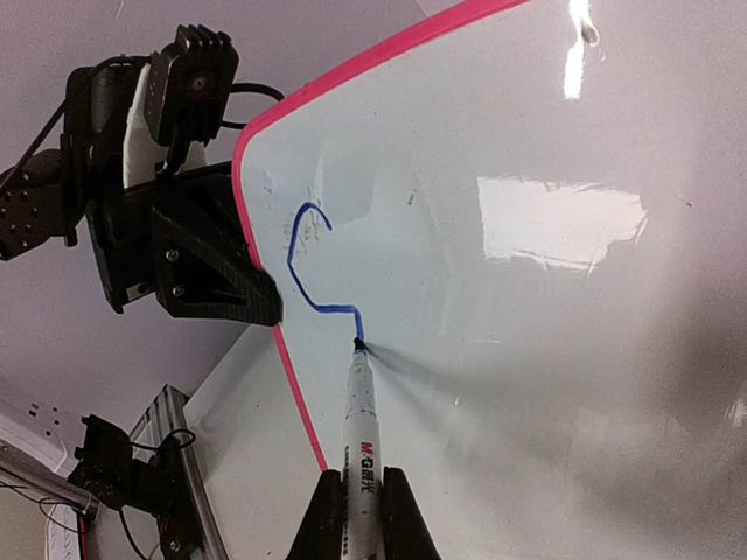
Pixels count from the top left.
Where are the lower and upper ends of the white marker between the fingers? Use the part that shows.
<364, 559> and <360, 338>
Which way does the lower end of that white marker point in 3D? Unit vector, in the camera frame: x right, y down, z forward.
x=0.04, y=0.41, z=-0.91
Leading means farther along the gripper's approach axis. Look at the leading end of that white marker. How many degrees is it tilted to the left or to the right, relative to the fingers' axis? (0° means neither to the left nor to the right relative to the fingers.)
Left by 1°
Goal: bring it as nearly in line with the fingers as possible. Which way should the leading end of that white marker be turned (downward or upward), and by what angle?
Turn it up by 2°
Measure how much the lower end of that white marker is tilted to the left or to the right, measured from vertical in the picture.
Right by 1°
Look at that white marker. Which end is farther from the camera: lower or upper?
Upper
